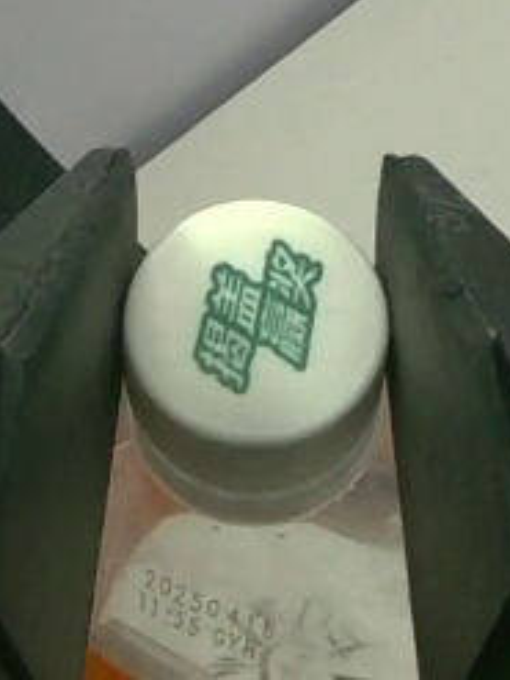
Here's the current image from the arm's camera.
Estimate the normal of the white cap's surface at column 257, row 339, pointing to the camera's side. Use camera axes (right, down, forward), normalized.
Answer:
x=-0.03, y=-0.45, z=-0.89
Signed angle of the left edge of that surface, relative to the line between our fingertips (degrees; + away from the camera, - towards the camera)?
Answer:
1
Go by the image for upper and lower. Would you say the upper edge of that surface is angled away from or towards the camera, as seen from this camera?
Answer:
Away
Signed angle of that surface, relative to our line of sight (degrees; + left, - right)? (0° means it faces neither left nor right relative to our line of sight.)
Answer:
2
